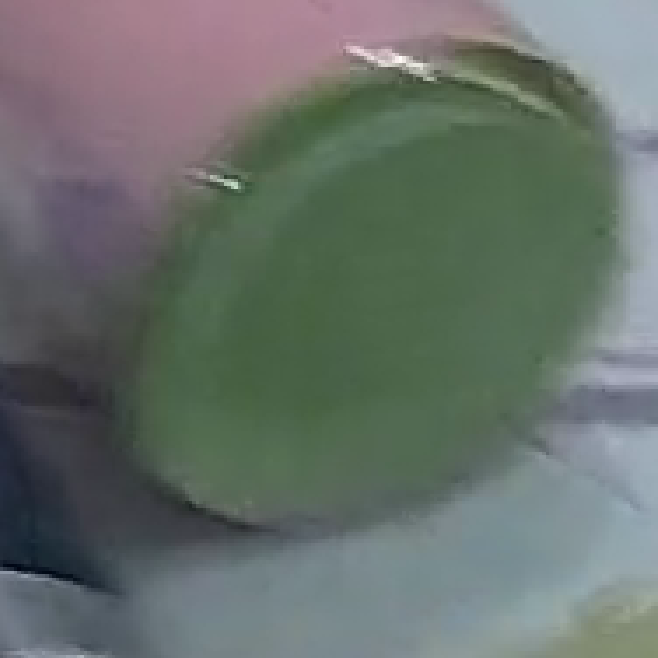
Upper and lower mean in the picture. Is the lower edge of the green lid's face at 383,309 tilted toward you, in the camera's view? no
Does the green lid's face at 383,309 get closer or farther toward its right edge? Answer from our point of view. farther
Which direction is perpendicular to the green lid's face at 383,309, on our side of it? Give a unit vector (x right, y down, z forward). (0.42, 0.51, -0.75)
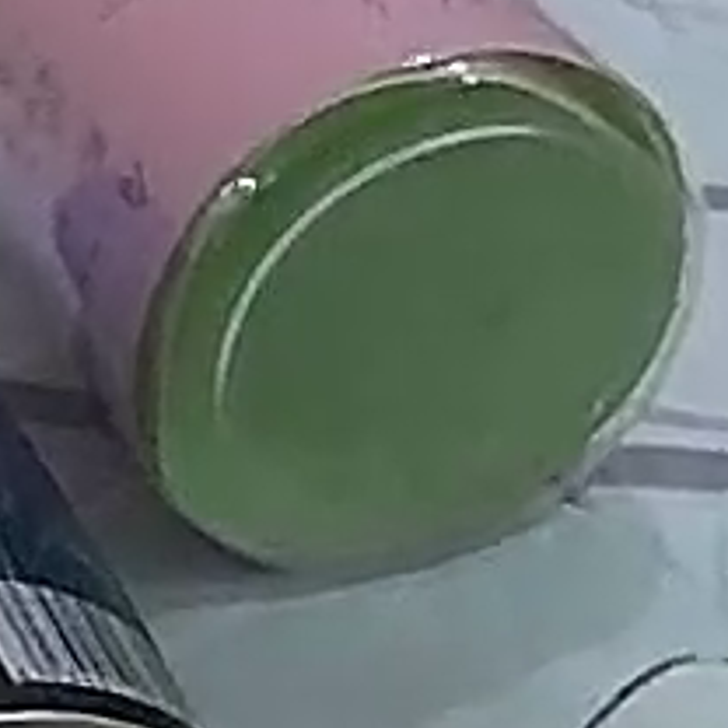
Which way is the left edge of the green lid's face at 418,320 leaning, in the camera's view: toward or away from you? toward me
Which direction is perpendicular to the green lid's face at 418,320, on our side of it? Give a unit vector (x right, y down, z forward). (0.41, 0.53, -0.74)
